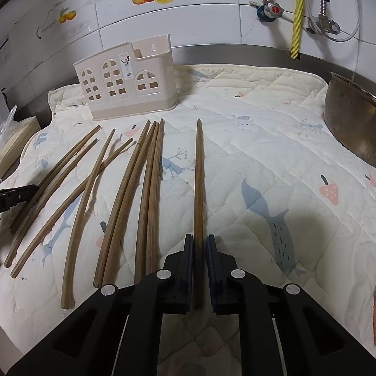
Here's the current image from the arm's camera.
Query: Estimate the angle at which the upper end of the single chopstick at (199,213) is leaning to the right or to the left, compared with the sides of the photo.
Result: 0°
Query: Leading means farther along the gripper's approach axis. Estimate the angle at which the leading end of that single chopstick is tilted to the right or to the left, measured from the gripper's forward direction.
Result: 1° to the right
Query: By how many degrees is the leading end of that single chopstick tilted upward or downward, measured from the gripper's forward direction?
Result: 35° upward
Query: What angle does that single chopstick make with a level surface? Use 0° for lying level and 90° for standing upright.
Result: 0°
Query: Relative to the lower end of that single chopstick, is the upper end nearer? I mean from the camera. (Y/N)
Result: N
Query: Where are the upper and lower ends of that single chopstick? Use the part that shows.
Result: (199,118) and (198,308)
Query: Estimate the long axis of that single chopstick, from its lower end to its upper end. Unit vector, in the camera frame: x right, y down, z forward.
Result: (0.05, -0.73, 0.68)
